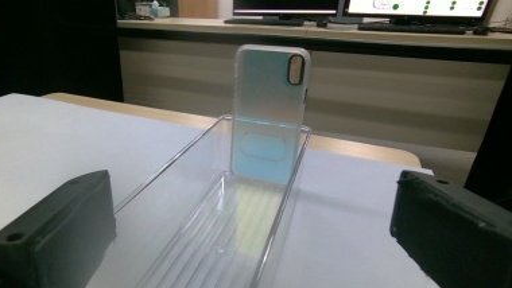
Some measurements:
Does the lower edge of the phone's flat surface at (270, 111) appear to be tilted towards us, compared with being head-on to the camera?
No.
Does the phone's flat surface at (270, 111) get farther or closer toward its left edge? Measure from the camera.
Farther.
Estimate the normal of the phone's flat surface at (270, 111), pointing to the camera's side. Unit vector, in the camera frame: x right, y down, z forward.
x=-0.25, y=0.39, z=-0.88
